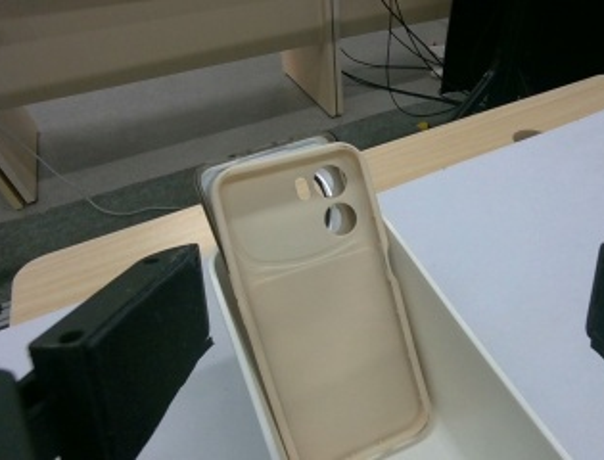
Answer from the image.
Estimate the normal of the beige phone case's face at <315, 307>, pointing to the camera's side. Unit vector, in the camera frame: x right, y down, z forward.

(0.15, -0.03, -0.99)

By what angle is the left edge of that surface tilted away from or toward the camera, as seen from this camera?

11 deg toward

